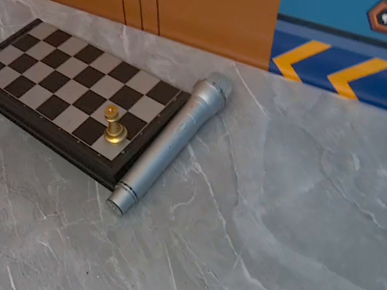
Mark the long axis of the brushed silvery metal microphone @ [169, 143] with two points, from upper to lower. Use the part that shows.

[226, 77] and [113, 208]

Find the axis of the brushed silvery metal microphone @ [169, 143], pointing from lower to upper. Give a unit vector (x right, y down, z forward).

x=0.57, y=-0.65, z=0.49

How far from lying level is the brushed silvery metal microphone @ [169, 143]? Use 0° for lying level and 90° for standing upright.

4 degrees

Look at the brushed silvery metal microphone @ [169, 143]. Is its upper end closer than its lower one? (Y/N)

N

